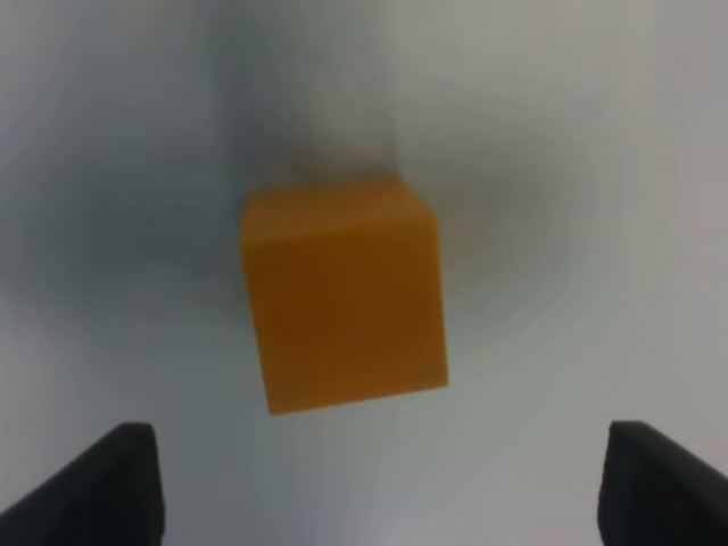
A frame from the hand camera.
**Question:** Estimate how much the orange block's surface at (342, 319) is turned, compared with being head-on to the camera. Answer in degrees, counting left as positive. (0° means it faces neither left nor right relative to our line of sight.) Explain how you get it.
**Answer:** Normal (right, down, forward): x=0.15, y=0.30, z=-0.94
Result: -8

